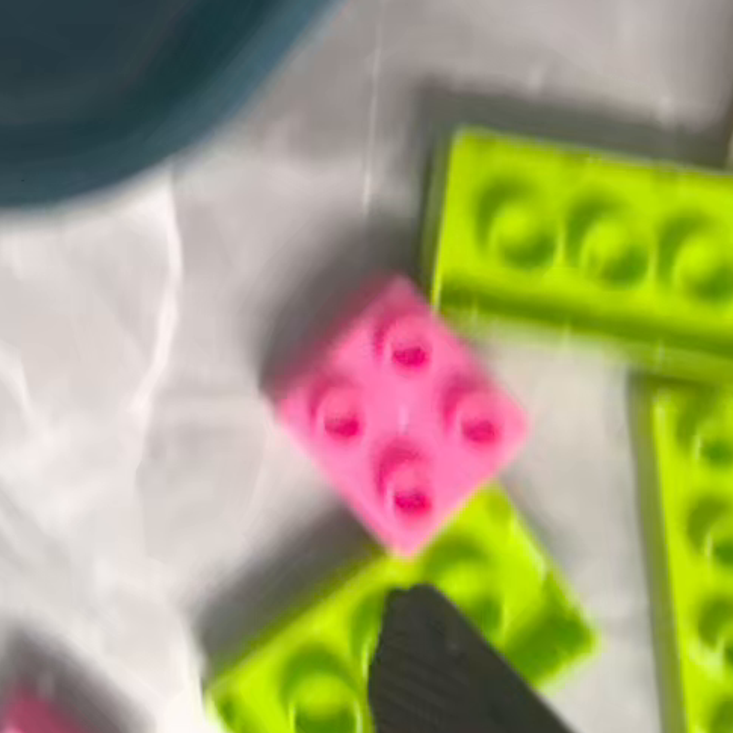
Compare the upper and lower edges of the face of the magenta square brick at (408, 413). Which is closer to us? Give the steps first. Normal (right, down, forward): [0.21, 0.18, -0.96]
Result: the upper edge
